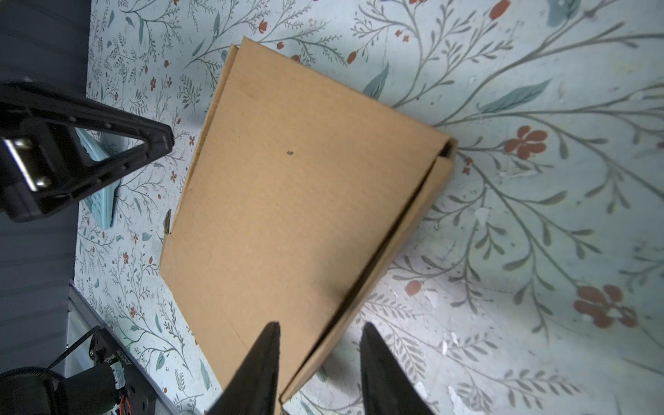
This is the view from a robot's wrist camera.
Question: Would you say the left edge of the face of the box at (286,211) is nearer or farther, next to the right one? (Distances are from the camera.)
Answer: farther

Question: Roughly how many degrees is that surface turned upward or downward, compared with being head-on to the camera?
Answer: 0°

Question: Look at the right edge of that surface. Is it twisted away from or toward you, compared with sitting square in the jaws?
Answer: toward

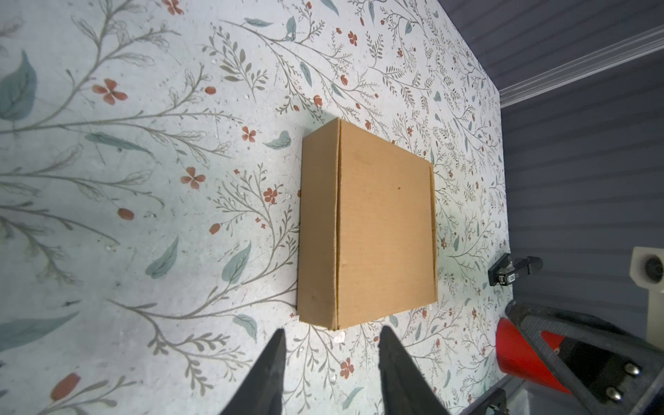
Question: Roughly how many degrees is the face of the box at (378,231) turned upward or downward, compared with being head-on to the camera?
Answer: 3° up

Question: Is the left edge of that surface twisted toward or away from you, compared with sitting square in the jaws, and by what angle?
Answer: 40° toward

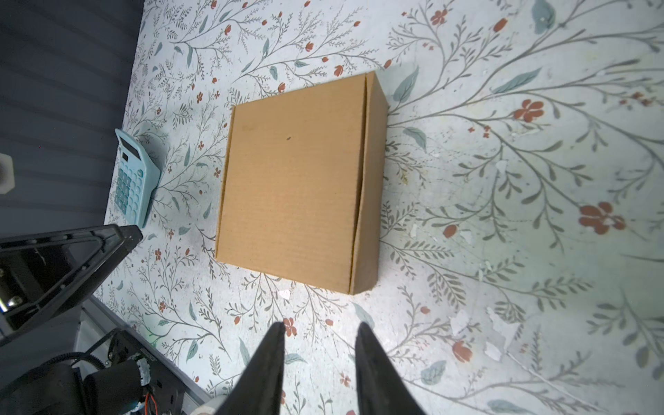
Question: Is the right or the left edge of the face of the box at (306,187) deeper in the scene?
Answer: left

